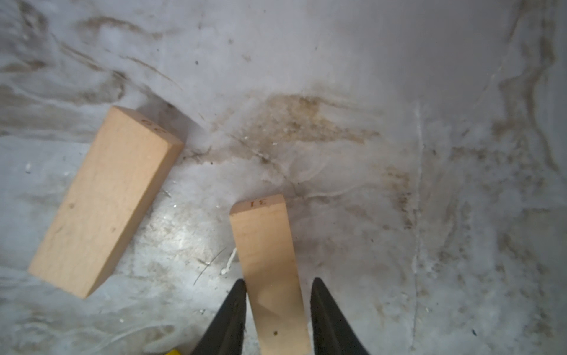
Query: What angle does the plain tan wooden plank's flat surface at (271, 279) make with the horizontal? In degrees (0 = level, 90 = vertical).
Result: 1°
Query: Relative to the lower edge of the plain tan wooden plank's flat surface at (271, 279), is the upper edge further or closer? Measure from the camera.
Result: closer
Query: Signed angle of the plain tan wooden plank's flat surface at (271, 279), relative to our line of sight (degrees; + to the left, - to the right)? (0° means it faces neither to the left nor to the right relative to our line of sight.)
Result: -2
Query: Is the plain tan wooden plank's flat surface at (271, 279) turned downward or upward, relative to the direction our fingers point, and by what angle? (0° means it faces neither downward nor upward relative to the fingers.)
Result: 17° up
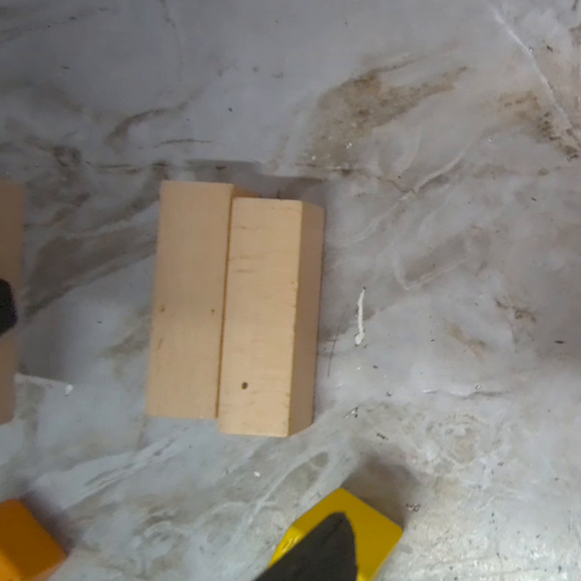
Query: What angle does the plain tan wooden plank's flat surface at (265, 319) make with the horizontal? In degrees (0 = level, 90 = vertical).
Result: 0°
